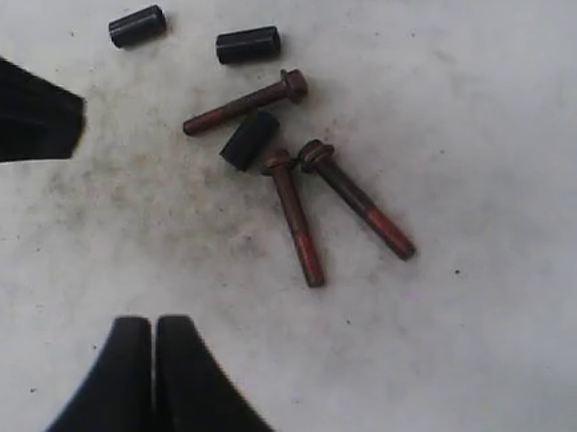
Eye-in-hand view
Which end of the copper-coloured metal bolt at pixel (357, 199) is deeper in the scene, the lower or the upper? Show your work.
Ends: upper (305, 145); lower (412, 256)
Axis, lower to upper (right, down, forward): [-0.62, -0.73, 0.29]
Result: The upper end.
